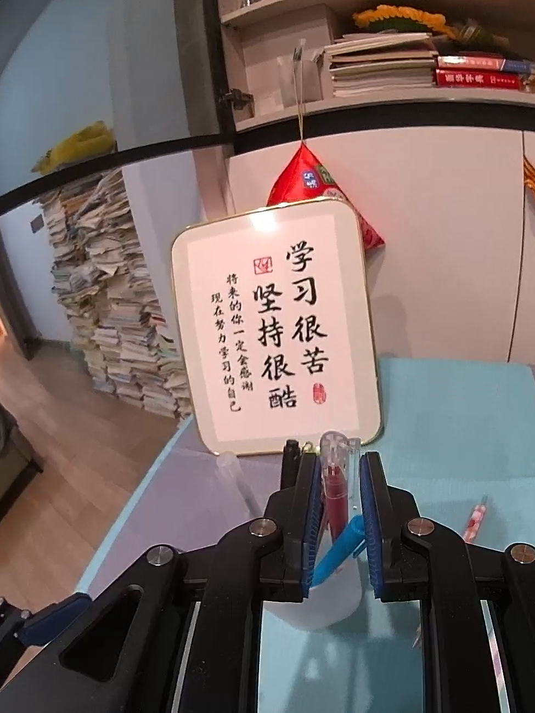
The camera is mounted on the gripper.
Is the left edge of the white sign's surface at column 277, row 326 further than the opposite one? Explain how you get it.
Normal (right, down, forward): x=-0.24, y=0.14, z=-0.96
Result: yes

